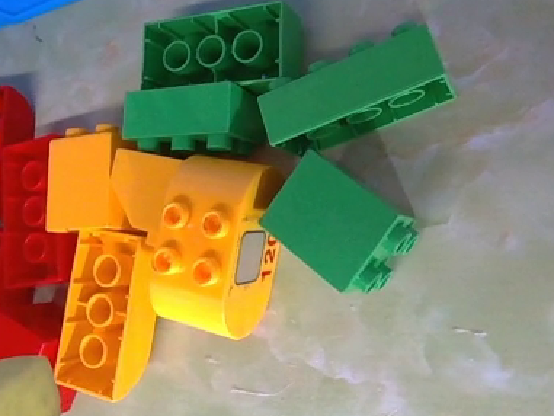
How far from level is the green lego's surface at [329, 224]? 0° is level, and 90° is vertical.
0°

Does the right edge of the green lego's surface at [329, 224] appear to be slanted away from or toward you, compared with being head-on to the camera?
toward me

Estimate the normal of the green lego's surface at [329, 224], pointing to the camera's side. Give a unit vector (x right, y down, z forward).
[-0.40, -0.07, -0.92]

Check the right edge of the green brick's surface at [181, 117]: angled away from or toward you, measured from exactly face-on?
toward me

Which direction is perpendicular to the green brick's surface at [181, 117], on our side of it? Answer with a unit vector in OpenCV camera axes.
[-0.41, -0.06, -0.91]

